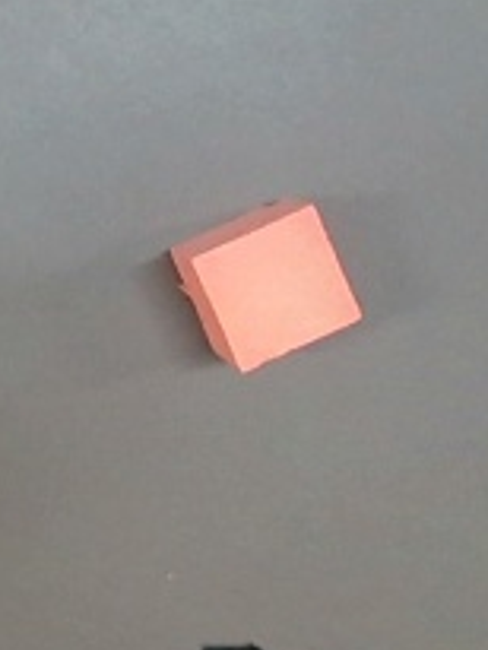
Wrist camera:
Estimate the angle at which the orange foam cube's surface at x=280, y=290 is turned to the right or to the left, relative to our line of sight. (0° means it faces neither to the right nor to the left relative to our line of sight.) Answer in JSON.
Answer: {"direction": "right", "degrees": 13}
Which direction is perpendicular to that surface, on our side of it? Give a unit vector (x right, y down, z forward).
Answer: x=0.20, y=0.16, z=-0.97
